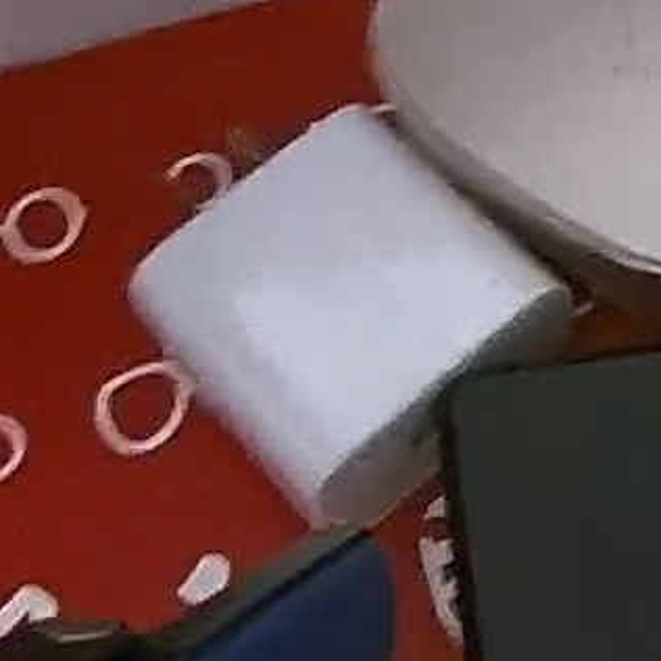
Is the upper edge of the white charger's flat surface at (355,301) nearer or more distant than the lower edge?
more distant
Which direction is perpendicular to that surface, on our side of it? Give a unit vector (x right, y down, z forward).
[-0.21, -0.35, -0.91]
